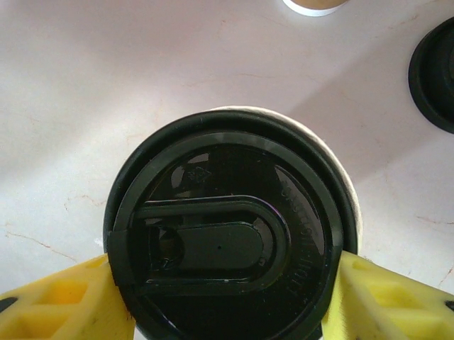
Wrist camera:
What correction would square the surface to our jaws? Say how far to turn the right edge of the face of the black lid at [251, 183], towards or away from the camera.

turn it 1° away from the camera

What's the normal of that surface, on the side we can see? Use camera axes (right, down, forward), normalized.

(-0.02, -0.03, -1.00)

